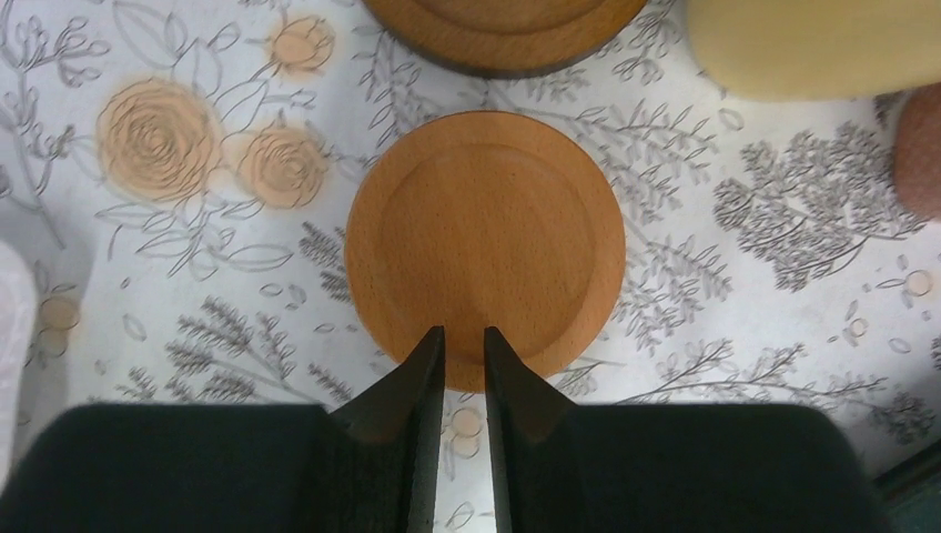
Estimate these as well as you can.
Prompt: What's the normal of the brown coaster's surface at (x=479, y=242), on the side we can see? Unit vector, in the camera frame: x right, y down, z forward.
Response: x=0.02, y=0.07, z=-1.00

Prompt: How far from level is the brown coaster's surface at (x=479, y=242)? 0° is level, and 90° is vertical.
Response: 1 degree

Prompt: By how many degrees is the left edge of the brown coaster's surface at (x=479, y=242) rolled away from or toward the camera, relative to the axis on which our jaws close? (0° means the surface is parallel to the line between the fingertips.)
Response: 1 degree toward the camera

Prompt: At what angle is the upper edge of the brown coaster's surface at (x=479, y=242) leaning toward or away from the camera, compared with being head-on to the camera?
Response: 1 degree toward the camera

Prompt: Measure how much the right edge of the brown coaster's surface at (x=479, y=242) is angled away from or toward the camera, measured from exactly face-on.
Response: 2 degrees away from the camera

